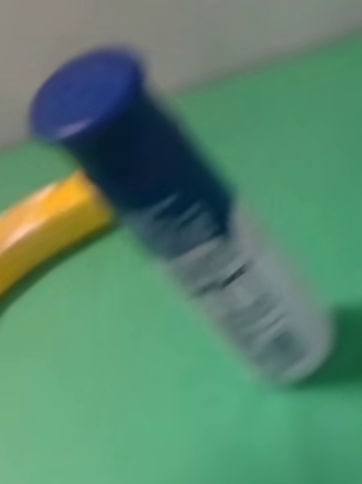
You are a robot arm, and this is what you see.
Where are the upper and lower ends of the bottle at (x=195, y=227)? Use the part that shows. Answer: (x=63, y=65) and (x=313, y=372)
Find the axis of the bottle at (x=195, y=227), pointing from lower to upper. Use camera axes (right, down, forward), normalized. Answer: x=-0.52, y=-0.62, z=-0.59
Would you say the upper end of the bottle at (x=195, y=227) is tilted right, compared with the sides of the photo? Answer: No.
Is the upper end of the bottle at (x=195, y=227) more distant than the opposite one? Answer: No.
